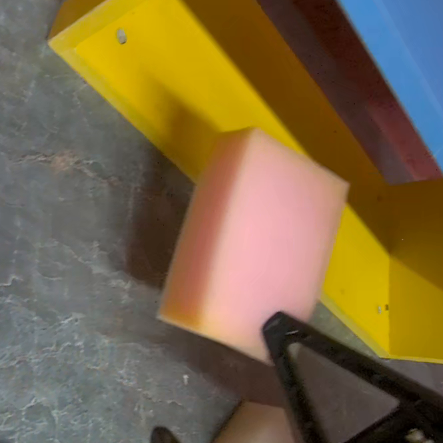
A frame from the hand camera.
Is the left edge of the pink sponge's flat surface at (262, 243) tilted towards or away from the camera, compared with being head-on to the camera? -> towards the camera
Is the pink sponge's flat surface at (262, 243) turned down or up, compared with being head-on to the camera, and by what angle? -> 4° down
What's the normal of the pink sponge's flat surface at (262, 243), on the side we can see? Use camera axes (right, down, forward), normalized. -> x=0.66, y=0.01, z=-0.75
